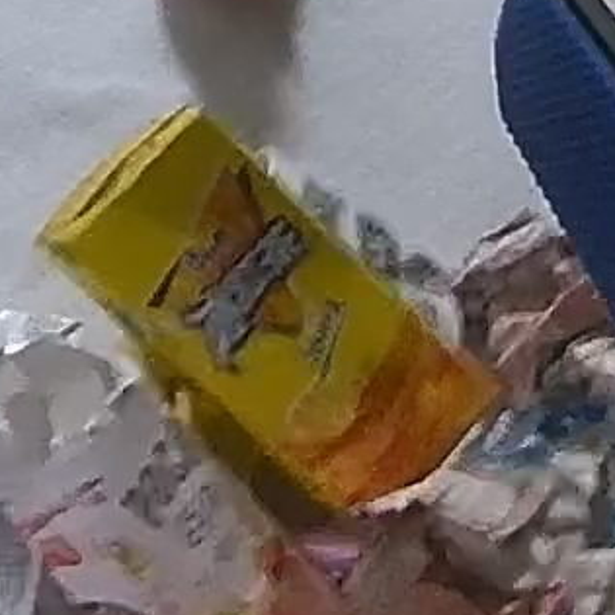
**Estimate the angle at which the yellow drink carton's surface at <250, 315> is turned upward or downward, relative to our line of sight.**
6 degrees down

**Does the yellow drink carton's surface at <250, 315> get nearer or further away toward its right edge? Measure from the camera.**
Further away

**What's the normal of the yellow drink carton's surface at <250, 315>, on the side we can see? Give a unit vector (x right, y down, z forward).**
(0.43, 0.09, -0.90)

